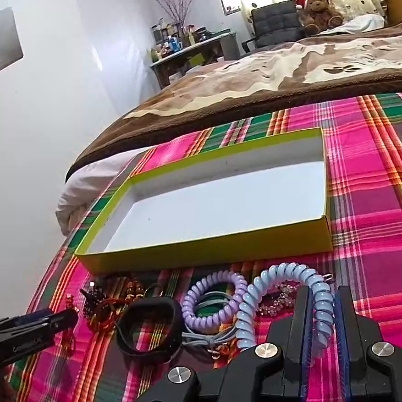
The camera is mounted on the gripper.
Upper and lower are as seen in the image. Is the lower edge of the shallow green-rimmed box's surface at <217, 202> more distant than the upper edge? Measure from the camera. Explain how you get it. Normal (right, down, forward): [-0.43, -0.76, -0.49]
Result: No
